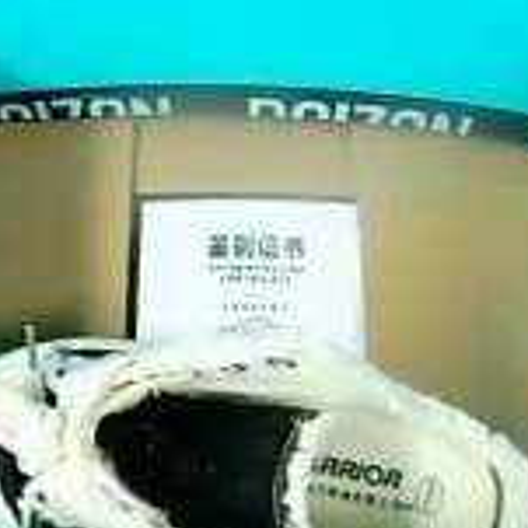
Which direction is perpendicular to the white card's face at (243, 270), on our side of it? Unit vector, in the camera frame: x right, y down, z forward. x=0.01, y=-0.35, z=-0.94
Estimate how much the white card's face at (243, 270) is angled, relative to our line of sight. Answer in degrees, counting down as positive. -20
